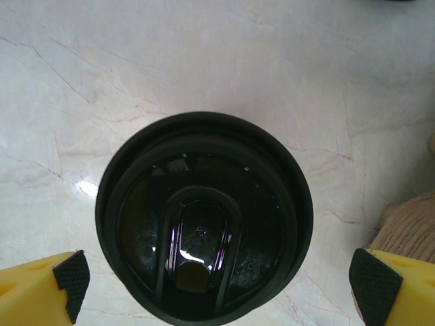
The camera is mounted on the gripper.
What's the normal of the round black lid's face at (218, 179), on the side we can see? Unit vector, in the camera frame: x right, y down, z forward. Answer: x=-0.04, y=0.15, z=-0.99
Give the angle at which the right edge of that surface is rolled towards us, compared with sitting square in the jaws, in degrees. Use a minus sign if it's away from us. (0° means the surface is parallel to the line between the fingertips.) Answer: 2
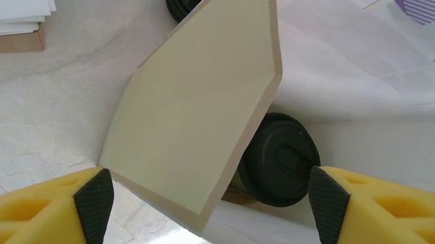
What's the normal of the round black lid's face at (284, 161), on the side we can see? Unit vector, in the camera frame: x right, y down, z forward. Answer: x=0.42, y=-0.11, z=-0.90
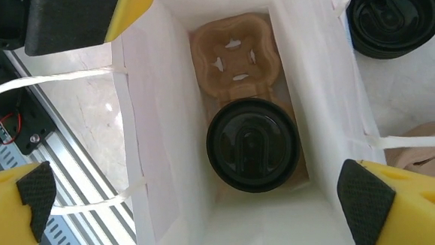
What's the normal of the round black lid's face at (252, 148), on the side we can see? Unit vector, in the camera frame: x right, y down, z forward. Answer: x=-0.12, y=-0.01, z=-0.99
